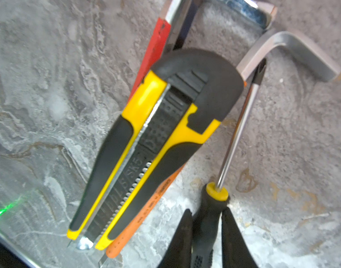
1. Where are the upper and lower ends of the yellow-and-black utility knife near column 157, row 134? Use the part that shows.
column 219, row 51 and column 73, row 244
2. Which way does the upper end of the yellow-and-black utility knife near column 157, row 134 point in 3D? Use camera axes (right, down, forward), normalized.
(0.56, -0.68, -0.48)
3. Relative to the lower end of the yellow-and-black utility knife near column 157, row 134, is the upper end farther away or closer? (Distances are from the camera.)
Closer.
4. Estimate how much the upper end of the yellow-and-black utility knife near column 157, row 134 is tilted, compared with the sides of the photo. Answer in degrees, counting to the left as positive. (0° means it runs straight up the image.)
-37
